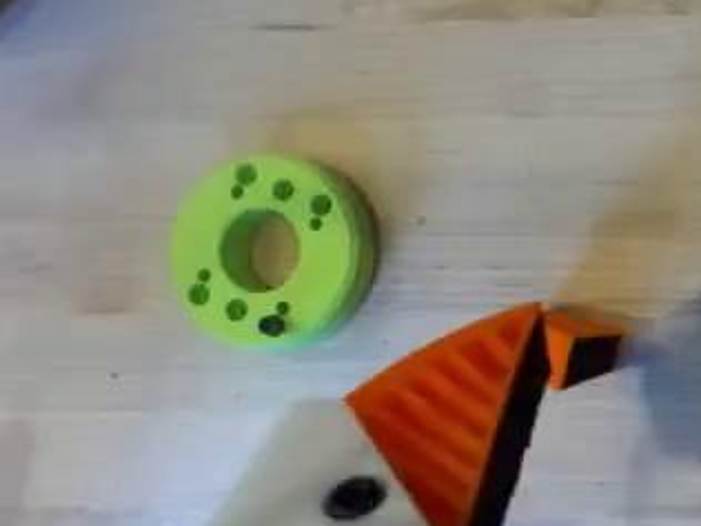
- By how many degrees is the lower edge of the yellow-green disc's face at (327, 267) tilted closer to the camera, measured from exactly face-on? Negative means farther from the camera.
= 4
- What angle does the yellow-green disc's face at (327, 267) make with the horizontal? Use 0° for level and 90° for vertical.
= 0 deg.
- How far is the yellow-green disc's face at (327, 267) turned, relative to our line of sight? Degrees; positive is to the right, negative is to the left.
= -30
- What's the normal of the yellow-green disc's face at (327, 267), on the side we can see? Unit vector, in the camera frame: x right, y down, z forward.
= (-0.49, -0.07, -0.87)
